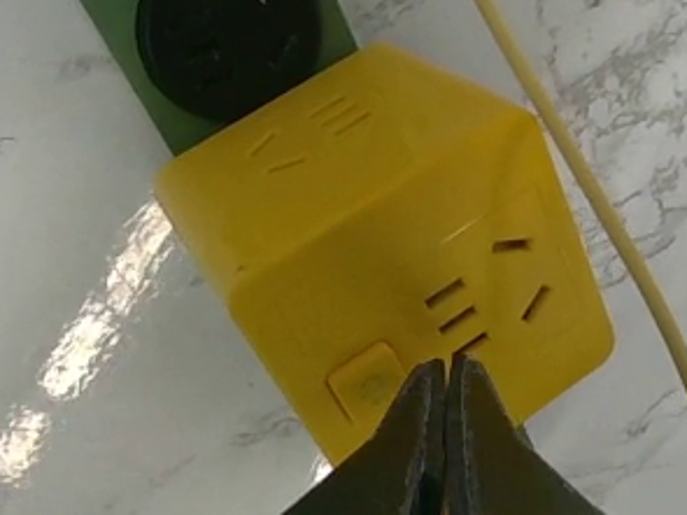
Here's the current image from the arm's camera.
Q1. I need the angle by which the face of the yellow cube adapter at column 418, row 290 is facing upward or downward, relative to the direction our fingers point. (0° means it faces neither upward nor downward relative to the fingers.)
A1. Upward by 25°.

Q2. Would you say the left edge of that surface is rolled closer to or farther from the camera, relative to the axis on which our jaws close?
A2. Closer to the camera.

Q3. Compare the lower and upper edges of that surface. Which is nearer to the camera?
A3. The upper edge.

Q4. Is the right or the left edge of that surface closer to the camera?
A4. The left edge.

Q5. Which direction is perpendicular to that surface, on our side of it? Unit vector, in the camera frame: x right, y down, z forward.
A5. x=0.38, y=0.37, z=-0.85

